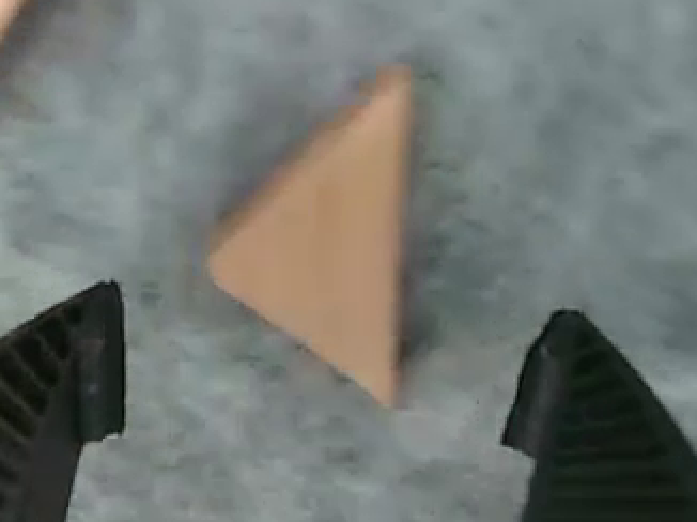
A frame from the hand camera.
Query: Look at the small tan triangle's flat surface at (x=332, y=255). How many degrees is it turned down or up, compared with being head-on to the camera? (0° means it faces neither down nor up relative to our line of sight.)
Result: Down by 30 deg
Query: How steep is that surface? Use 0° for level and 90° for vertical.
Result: 2 deg
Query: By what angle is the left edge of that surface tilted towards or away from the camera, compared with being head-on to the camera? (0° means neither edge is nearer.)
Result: Towards by 8 deg
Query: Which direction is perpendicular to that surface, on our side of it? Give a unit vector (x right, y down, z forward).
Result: [0.13, 0.50, -0.86]
